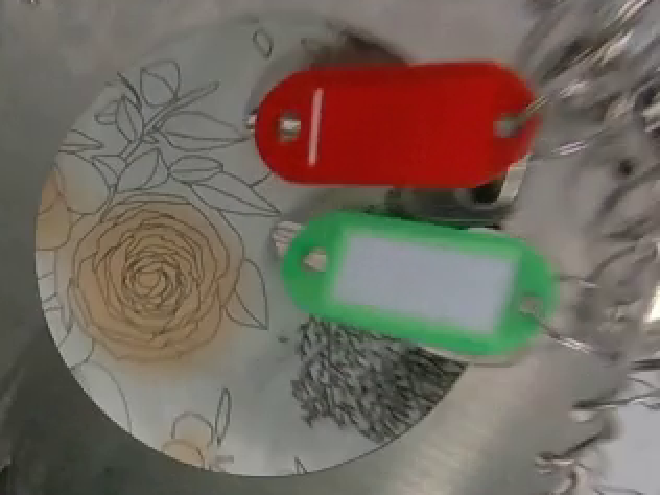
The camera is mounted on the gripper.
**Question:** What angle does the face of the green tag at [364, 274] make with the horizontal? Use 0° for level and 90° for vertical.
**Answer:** 23 deg

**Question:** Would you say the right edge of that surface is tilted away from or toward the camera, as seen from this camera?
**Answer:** toward

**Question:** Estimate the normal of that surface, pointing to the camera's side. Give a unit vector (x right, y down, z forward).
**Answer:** [-0.29, 0.03, -0.95]

